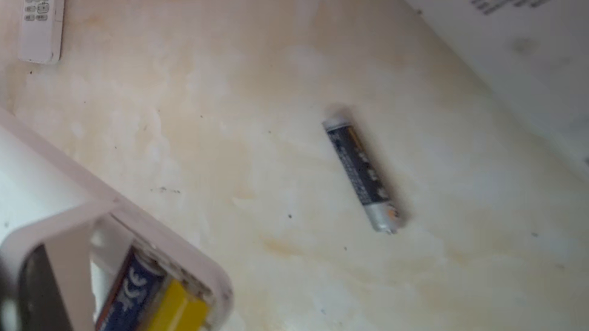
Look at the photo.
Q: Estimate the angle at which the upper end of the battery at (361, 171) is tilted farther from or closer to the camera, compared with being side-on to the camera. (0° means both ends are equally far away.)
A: 2° farther from the camera.
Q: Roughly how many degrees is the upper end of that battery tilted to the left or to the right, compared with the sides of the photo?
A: 26° to the left.
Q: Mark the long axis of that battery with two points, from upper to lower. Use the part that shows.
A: (333, 116) and (392, 233)
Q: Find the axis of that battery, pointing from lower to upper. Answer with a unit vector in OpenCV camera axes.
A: x=-0.31, y=-0.95, z=0.07
